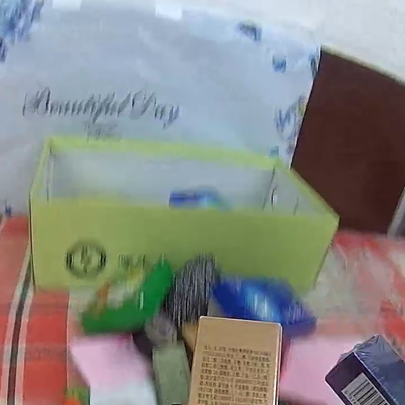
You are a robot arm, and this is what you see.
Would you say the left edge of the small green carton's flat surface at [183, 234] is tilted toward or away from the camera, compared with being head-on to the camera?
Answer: Toward
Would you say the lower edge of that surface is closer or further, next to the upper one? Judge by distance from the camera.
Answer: Further
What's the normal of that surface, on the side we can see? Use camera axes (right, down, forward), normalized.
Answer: x=0.22, y=0.48, z=-0.85
